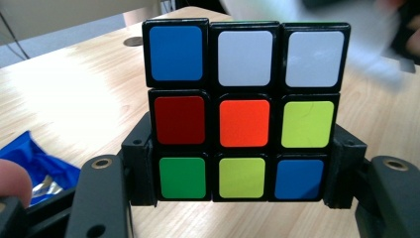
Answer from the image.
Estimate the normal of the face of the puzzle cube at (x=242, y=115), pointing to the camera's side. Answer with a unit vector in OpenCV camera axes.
(-0.02, 0.27, -0.96)

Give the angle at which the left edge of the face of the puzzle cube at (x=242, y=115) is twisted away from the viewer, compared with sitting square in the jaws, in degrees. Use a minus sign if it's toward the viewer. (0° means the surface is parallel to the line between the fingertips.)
1

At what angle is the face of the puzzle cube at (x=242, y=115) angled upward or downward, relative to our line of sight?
15° down

